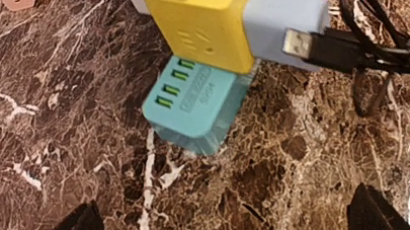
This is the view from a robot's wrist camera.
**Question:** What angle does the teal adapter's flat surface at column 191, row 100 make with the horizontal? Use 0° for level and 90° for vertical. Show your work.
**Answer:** Normal (right, down, forward): x=-0.23, y=-0.35, z=-0.91
Up: x=-0.23, y=-0.45, z=-0.87
Result: 6 degrees.

